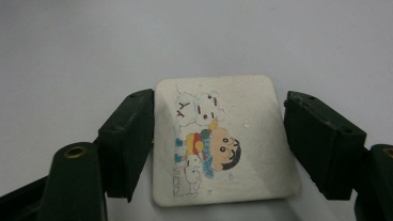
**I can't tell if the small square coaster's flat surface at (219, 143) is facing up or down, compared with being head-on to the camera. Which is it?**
up

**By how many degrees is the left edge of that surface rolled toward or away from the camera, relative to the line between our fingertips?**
0 deg

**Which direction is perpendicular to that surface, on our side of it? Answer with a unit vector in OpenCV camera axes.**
[0.00, -0.43, -0.90]

